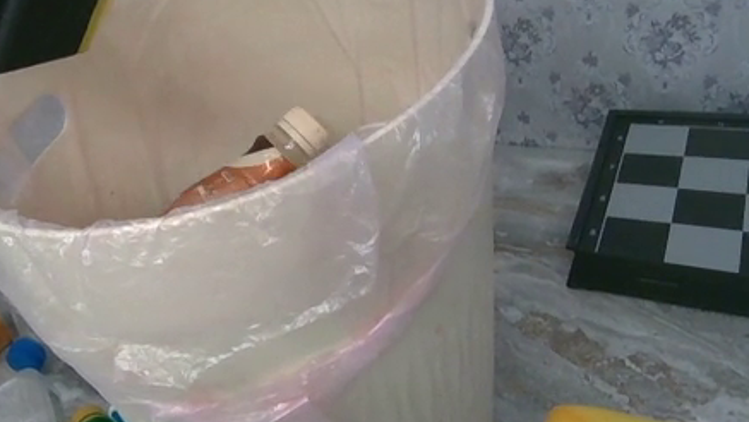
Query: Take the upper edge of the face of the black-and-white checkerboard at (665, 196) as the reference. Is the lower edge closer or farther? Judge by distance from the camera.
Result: closer
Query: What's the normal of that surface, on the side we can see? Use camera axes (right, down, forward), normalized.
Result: [-0.17, -0.75, -0.64]
